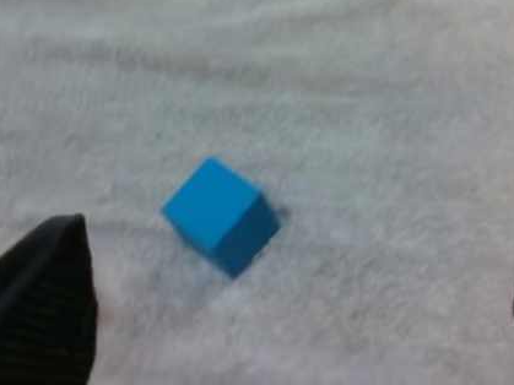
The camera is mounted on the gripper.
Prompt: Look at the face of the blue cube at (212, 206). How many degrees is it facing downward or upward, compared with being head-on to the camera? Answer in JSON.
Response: {"direction": "up", "degrees": 28}

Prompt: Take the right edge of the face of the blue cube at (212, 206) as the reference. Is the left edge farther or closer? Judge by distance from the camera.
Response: farther

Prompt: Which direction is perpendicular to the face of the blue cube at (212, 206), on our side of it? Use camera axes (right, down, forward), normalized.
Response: (-0.27, -0.46, -0.85)

